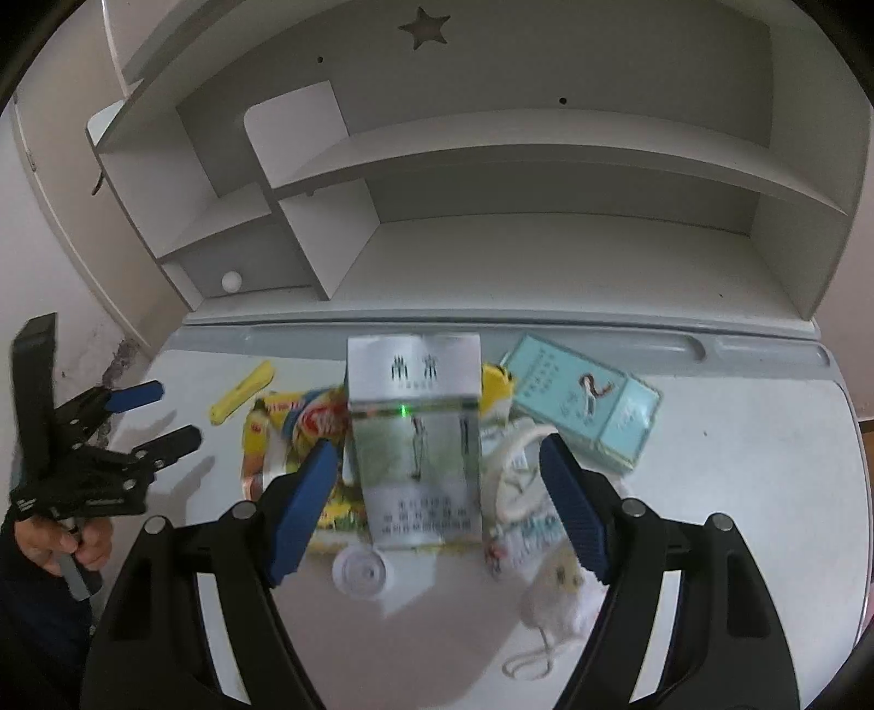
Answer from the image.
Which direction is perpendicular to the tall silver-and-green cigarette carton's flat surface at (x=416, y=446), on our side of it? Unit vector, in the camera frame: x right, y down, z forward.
x=0.13, y=0.13, z=-0.98
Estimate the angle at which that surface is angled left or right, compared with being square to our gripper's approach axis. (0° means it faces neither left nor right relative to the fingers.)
8 deg right
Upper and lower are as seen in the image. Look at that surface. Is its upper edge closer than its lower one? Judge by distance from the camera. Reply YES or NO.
YES
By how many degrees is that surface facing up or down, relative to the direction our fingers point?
7 deg up
